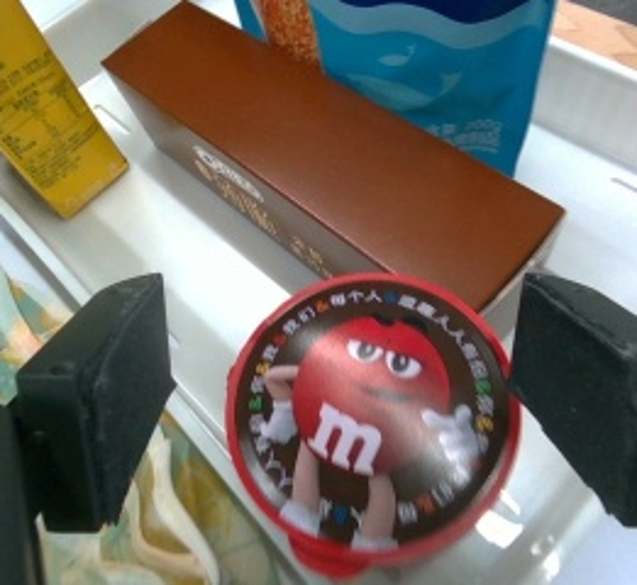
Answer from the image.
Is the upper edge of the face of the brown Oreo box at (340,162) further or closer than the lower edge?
Further
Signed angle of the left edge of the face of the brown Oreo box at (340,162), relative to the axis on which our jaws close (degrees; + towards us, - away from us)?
-11
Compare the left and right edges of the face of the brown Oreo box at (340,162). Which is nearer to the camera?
Right
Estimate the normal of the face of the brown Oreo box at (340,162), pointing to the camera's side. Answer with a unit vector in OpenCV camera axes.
x=-0.17, y=-0.44, z=-0.88
